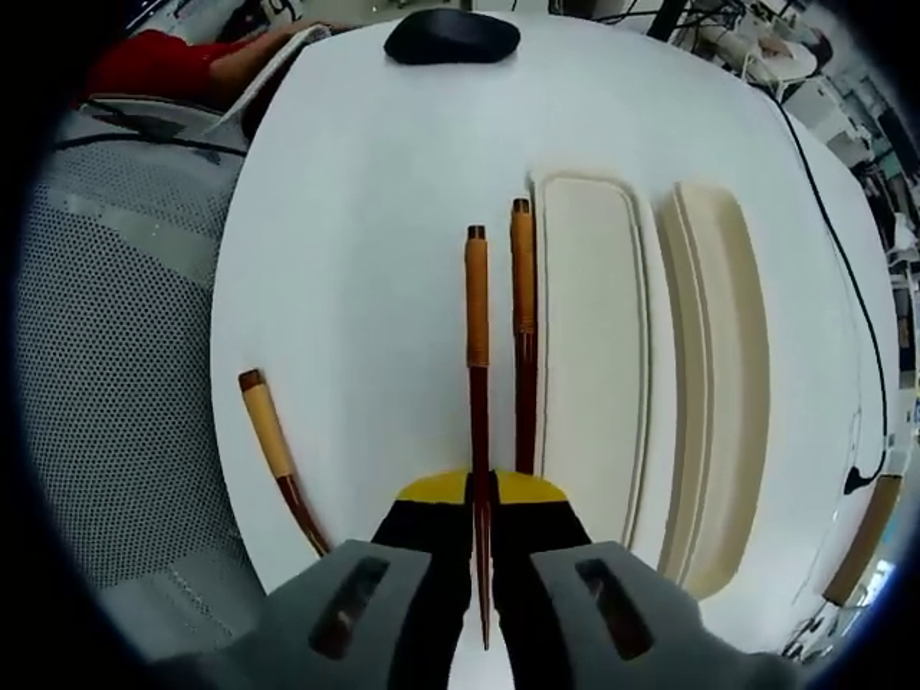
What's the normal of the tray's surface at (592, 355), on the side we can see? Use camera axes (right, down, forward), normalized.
(-0.07, -0.09, -0.99)

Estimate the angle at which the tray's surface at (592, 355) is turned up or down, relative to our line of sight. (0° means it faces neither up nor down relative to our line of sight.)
up by 3 deg

